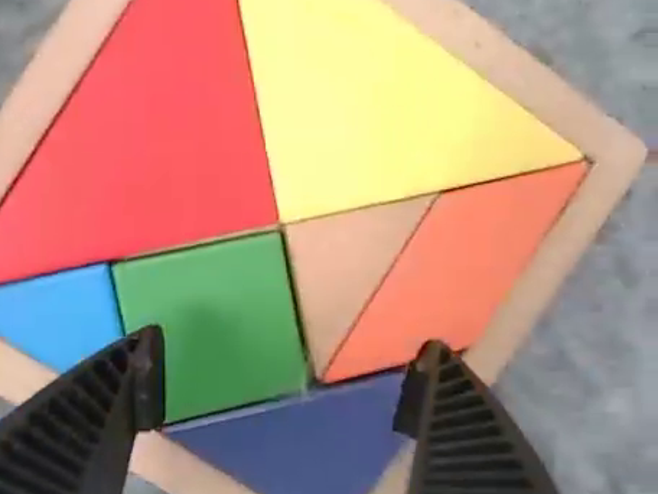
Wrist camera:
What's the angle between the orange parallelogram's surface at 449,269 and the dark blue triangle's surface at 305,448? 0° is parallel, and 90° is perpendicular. 1°.
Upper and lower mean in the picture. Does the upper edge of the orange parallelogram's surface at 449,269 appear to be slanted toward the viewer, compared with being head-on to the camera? Yes.
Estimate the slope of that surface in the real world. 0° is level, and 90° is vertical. 1°.
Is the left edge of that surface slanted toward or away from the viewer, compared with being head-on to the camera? Toward.
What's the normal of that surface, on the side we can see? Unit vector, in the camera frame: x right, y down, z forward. (0.26, 0.11, -0.96)
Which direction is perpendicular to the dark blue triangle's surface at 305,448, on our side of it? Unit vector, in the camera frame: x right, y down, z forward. (0.24, 0.13, -0.96)
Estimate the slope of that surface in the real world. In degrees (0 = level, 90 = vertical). 2°.
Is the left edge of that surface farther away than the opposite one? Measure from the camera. No.
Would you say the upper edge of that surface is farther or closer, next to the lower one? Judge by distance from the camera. Closer.
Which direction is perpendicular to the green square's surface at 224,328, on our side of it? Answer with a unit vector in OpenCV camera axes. (0.24, 0.10, -0.97)
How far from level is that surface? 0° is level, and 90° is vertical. 2°.
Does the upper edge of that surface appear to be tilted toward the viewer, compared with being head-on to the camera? Yes.
